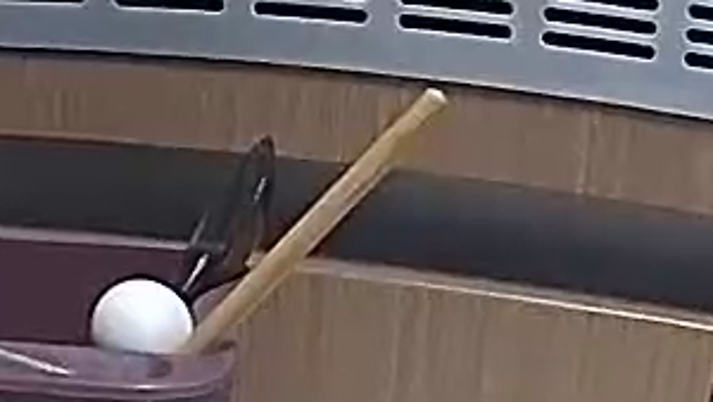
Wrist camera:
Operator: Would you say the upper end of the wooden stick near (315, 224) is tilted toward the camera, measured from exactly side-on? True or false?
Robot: true
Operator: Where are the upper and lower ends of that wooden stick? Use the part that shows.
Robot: (442, 92) and (187, 356)
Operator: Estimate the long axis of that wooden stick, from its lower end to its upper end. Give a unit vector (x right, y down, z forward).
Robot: x=0.69, y=-0.71, z=-0.18
